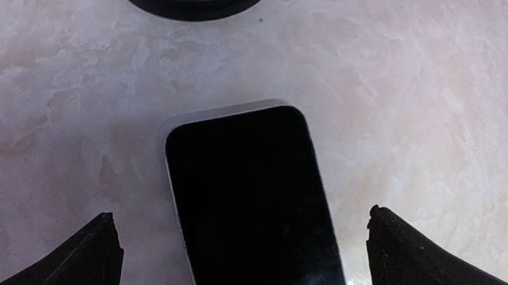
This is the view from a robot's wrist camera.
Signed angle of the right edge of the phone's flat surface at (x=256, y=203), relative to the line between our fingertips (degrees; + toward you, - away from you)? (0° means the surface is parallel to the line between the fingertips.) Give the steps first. Normal (right, down, forward): [0.20, -0.13, -0.97]
Line between the fingertips: [1.00, -0.03, 0.04]
Result: -10
